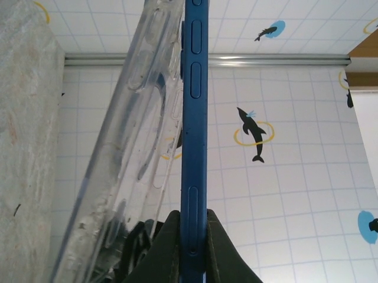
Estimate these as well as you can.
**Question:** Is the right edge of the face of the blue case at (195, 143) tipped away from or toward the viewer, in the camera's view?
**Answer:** away from the viewer

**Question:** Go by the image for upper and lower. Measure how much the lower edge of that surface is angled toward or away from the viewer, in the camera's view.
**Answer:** toward the viewer by 4°

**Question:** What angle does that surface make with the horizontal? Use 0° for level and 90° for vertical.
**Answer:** 90°

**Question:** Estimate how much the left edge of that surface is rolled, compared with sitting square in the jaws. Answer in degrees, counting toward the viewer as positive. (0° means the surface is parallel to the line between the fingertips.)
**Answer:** 8

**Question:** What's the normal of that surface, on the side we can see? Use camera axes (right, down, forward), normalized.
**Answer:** x=0.13, y=-0.07, z=-0.99

